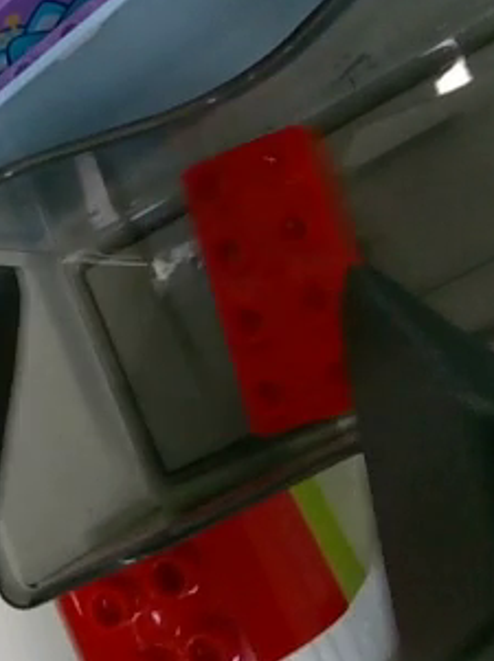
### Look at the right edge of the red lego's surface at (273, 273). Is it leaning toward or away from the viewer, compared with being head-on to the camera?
toward the viewer

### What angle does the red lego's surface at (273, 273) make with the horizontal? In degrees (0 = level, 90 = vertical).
8 degrees

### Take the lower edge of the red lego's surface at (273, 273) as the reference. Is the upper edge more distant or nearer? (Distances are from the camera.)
more distant

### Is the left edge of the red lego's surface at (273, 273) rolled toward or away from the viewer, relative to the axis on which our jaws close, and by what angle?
17 degrees away from the viewer

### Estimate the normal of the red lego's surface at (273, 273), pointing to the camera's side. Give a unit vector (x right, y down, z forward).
[-0.23, -0.08, -0.97]

